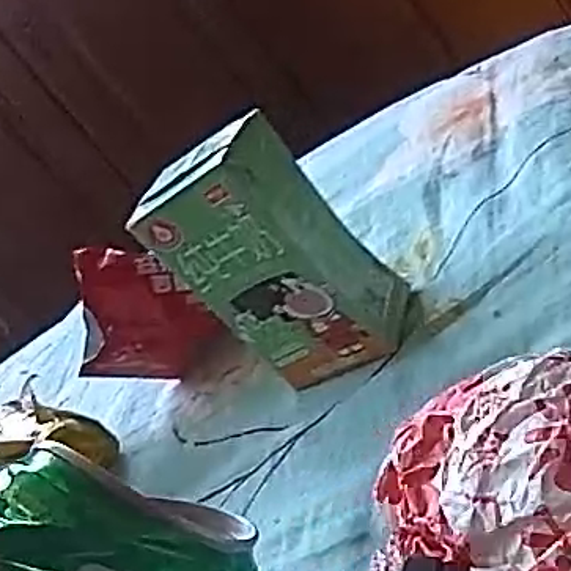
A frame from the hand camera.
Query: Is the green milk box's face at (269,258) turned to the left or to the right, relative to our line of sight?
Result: Left.
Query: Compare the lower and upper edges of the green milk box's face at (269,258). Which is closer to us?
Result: Upper.
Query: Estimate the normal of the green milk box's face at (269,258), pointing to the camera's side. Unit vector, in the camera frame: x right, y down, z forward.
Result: x=-0.32, y=0.67, z=-0.67
